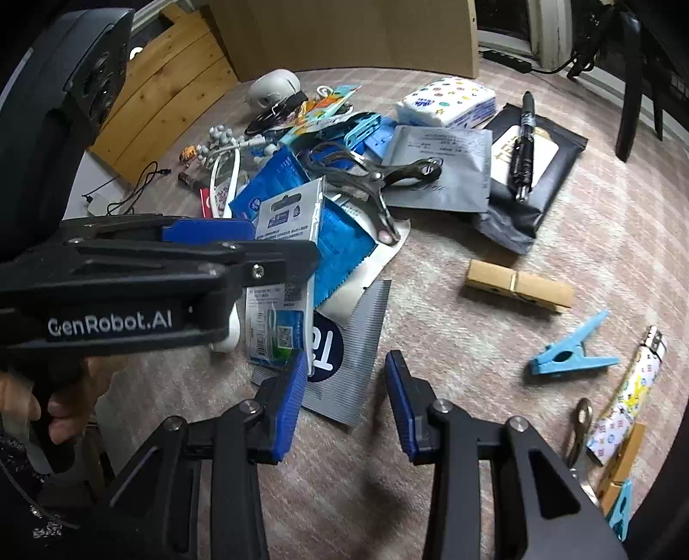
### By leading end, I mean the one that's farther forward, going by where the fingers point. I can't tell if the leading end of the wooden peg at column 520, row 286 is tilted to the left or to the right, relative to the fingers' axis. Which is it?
To the left.

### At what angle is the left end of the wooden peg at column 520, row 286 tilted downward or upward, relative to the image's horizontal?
16 degrees upward.

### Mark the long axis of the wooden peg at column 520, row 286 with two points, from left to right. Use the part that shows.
column 466, row 271 and column 573, row 302

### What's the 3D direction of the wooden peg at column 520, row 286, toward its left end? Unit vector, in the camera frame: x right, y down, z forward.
(-0.85, -0.24, 0.47)

